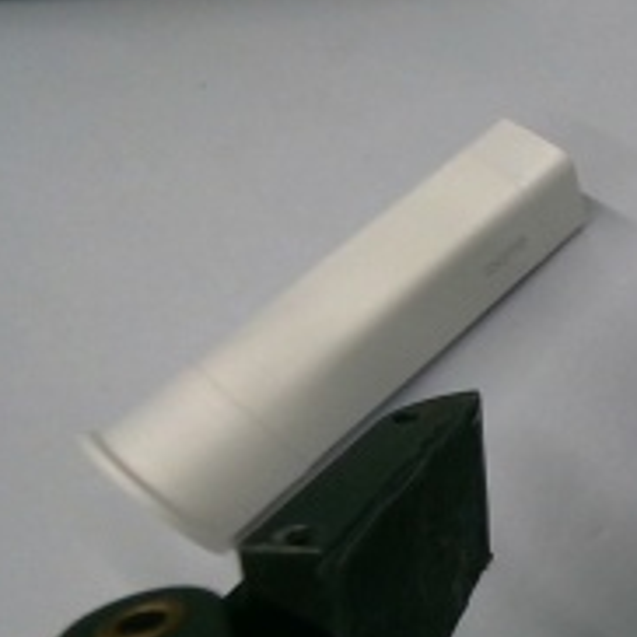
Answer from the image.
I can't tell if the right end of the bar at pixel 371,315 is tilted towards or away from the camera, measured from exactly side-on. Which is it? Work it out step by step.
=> Ends: right 562,150; left 151,508
Axis, left to right (right, down, forward): (0.72, -0.68, 0.12)
Result: Away
